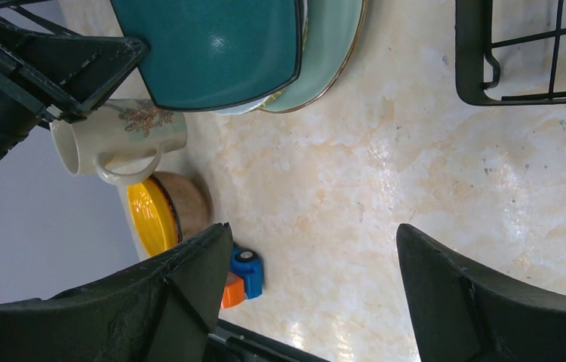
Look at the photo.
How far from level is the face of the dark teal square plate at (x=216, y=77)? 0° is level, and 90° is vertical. 8°
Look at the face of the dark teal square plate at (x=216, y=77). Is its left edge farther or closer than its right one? Farther
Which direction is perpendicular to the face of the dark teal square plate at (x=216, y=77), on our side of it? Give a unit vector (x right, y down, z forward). [-0.60, 0.30, -0.74]
